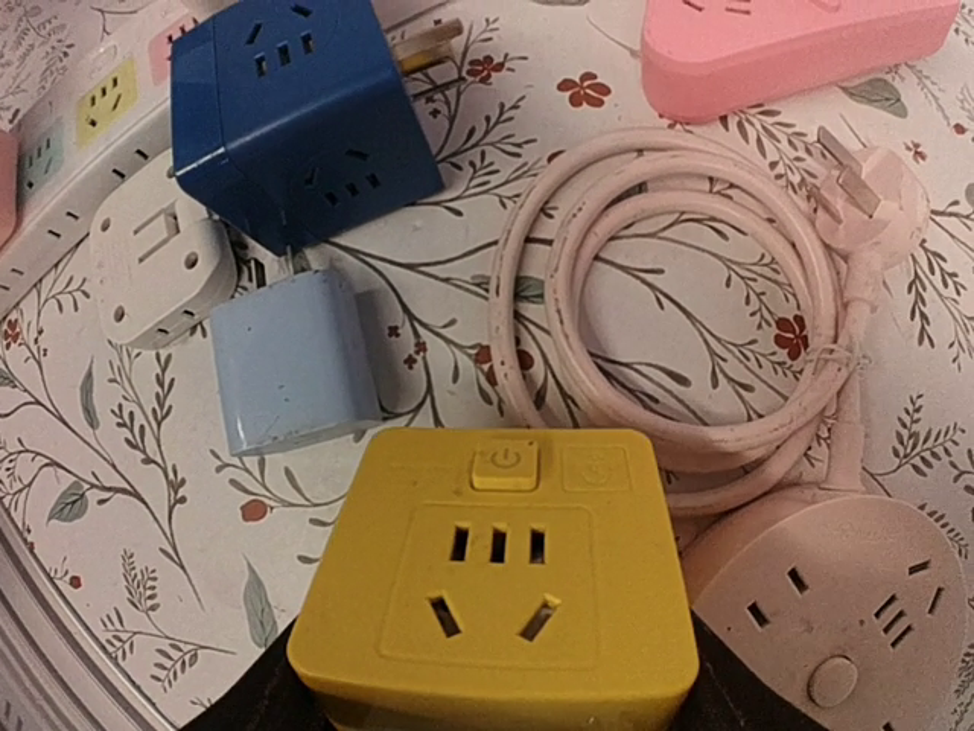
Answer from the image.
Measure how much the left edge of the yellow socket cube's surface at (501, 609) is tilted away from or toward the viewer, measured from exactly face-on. 0 deg
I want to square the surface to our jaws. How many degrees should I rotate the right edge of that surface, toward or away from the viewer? turn it 1 deg toward the viewer
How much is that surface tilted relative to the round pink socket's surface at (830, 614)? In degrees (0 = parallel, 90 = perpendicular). 46 deg
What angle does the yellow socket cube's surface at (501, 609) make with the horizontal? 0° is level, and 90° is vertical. 47 deg
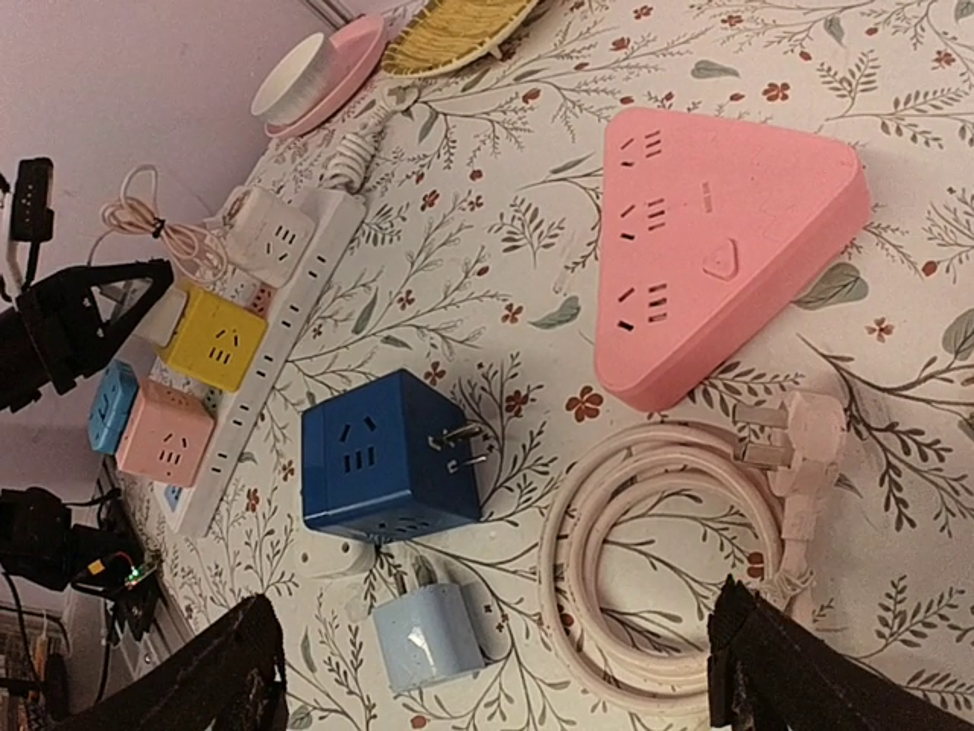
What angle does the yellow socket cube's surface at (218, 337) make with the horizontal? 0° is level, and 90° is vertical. 87 deg
